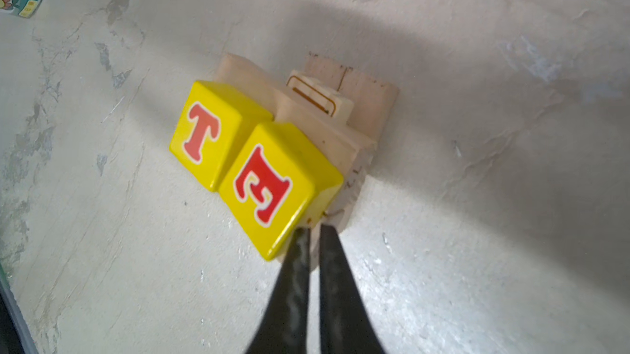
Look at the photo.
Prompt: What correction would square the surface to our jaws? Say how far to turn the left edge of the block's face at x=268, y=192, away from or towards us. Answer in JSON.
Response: {"turn": "towards", "degrees": 31}

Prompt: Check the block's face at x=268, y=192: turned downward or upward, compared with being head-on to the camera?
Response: Down

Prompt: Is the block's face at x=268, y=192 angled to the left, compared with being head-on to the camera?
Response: Yes

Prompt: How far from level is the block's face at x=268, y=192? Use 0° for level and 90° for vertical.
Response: 0 degrees

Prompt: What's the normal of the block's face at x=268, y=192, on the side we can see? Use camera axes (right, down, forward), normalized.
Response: [-0.50, 0.11, -0.86]

